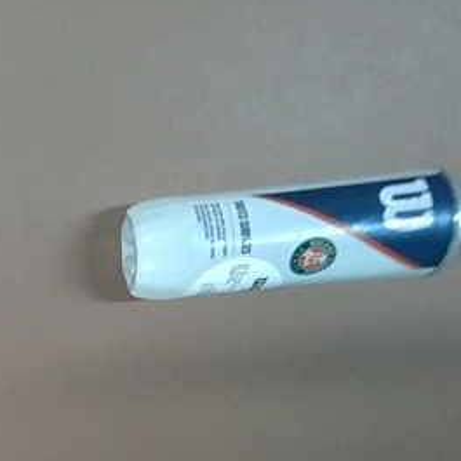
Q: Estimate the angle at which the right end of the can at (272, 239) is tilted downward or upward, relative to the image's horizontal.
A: upward by 6 deg
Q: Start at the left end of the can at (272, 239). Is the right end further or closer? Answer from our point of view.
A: further
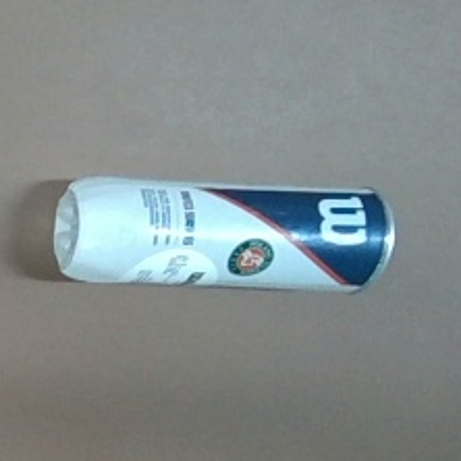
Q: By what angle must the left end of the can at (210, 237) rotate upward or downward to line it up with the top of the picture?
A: turn it downward by 3 deg
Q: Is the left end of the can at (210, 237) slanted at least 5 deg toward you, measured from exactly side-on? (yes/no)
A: yes
